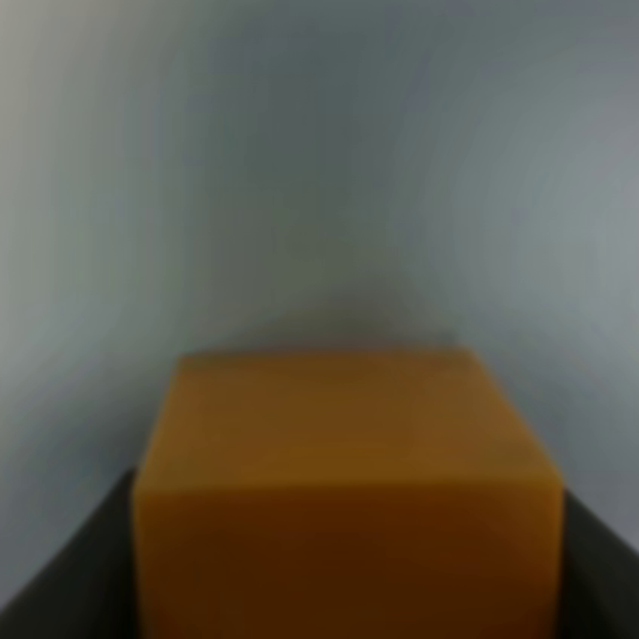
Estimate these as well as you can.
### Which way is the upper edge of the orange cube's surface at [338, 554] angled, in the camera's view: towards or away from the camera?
Towards

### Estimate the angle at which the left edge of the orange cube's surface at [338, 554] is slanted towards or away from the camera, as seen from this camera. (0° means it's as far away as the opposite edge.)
Towards by 6 degrees

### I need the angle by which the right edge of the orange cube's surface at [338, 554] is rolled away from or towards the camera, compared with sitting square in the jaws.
Away by 1 degree

